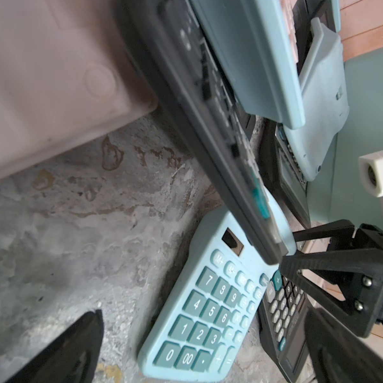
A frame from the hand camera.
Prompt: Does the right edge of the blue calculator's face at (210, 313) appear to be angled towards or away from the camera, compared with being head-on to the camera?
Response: Away from the camera.

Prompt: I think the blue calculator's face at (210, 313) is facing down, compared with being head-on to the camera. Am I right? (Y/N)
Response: Y

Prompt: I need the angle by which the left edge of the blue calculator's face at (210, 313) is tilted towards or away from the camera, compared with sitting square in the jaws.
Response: Towards the camera by 35 degrees.

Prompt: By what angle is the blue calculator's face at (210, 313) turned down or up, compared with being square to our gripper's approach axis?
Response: Up by 17 degrees.

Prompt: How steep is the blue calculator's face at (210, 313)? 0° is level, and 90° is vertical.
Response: 13 degrees.

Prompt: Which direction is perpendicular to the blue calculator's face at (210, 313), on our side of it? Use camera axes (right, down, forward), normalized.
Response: (0.53, 0.13, -0.84)

